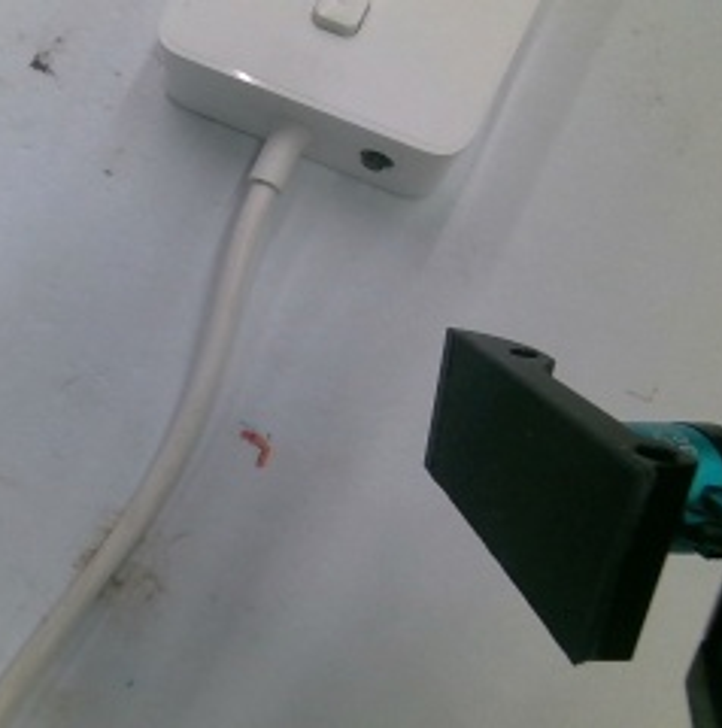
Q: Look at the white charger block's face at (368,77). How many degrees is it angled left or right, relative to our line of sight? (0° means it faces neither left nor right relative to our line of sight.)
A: right by 11°
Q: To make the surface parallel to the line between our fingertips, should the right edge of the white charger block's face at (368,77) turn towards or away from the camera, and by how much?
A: turn it away from the camera by 8°
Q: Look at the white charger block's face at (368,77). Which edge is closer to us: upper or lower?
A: lower
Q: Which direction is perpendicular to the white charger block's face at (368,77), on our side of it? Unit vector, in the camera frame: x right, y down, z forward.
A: (0.18, -0.11, -0.98)
